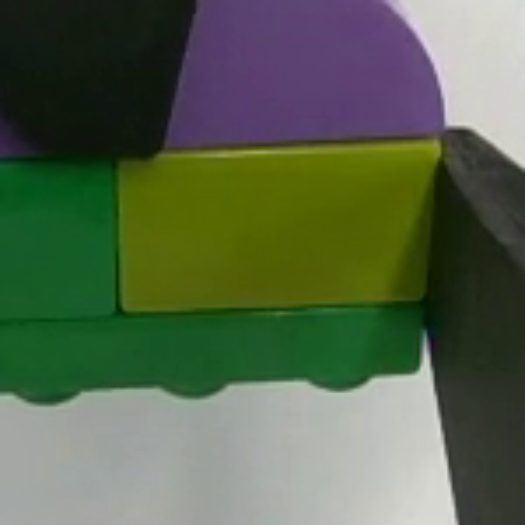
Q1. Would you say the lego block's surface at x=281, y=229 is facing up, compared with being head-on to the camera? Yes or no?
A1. No.

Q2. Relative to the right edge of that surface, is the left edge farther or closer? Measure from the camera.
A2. Closer.

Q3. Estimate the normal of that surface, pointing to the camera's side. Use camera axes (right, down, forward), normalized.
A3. [0.11, 0.61, -0.78]

